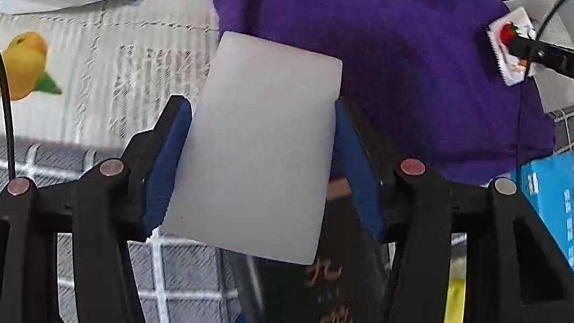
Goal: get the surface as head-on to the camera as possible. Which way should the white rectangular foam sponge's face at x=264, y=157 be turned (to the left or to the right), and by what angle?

Turn it left by 8°.

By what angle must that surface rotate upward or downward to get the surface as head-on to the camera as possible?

Turn it down by 8°.

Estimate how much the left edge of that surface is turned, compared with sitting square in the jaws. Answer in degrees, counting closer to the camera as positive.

6

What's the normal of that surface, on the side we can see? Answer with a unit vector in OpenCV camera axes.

[0.20, -0.13, -0.97]

